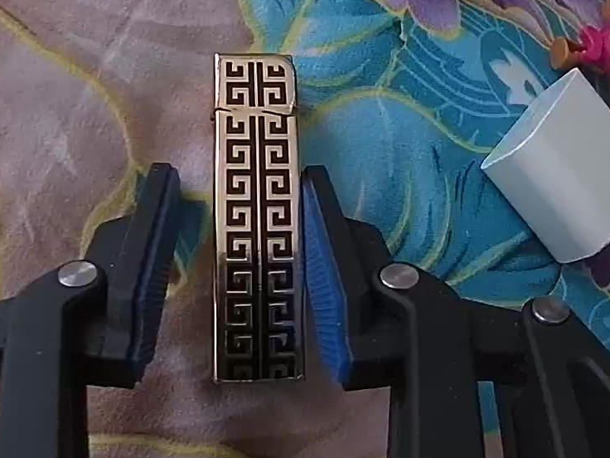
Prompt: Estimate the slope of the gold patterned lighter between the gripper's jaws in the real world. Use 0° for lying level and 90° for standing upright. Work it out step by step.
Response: Ends: upper (256,54); lower (257,381)
Axis, lower to upper (right, down, forward): (-0.03, -1.00, 0.09)
Up: (0.27, -0.13, -0.96)
Result: 2°

